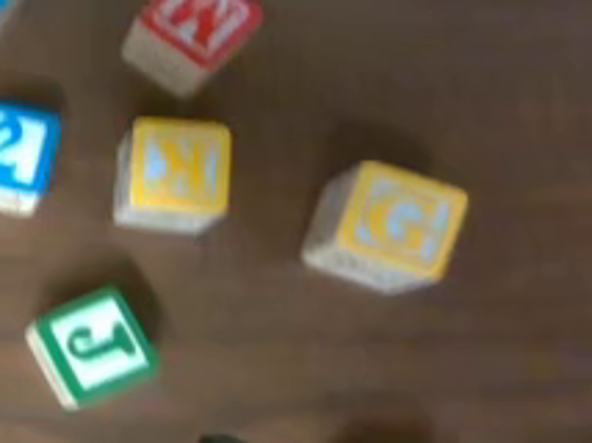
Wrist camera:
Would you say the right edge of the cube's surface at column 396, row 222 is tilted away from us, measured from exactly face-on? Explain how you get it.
Normal (right, down, forward): x=0.29, y=-0.19, z=-0.94
Result: yep
